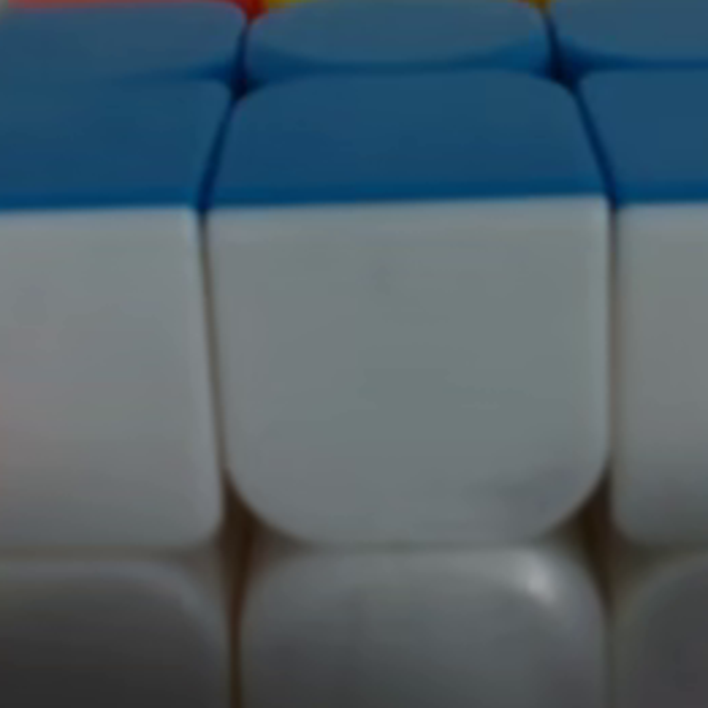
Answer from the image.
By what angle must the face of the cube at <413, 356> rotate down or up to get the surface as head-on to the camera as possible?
Turn it up by 28 degrees

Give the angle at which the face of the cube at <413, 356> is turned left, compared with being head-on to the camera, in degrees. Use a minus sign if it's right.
0

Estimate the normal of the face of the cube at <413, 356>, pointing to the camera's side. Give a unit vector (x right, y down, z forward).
(-0.03, 0.46, -0.89)

